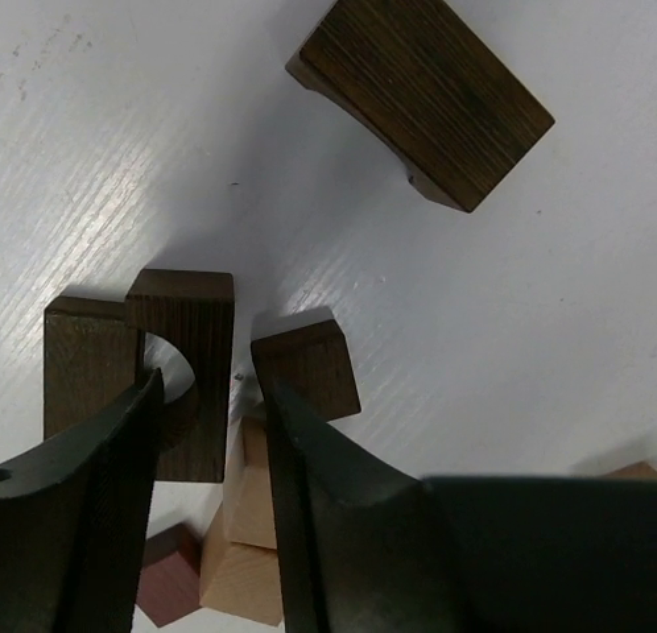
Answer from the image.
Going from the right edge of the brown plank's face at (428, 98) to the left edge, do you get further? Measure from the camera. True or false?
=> false
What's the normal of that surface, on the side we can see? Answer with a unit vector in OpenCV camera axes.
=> x=0.17, y=0.35, z=-0.92
